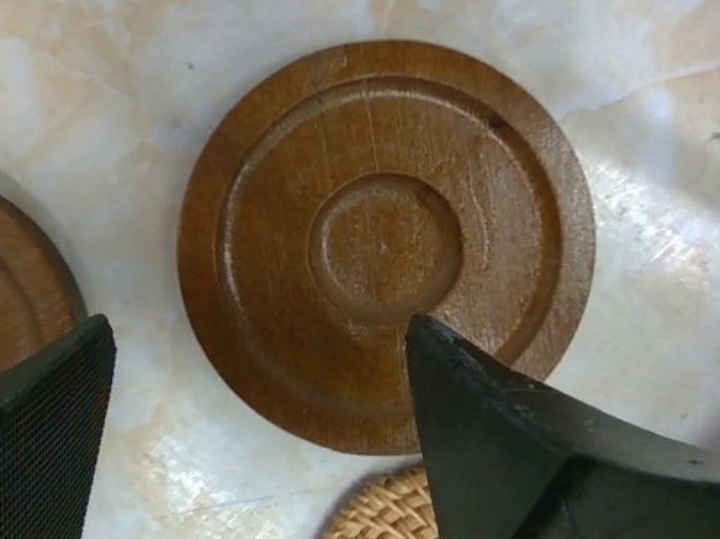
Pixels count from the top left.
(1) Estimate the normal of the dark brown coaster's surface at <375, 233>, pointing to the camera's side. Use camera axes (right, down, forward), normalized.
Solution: [0.14, 0.14, -0.98]
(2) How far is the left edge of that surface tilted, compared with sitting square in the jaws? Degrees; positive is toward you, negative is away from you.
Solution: -1
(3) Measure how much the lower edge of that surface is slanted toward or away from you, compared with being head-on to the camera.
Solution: Away from me by 5°.
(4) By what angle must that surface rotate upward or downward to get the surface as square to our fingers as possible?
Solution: Turn it downward by 44°.
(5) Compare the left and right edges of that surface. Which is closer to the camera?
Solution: The left edge.
